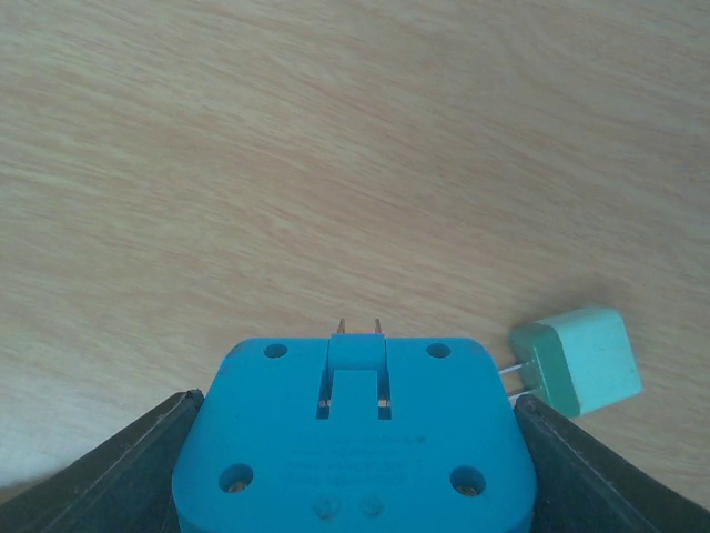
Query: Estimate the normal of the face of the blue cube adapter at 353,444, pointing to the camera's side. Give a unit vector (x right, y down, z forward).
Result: x=-0.01, y=-0.90, z=-0.45
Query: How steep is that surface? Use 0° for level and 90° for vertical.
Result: 62°.
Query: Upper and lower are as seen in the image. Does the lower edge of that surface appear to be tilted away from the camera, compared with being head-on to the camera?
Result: No.
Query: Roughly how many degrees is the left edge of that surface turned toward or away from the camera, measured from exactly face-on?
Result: 1° away.
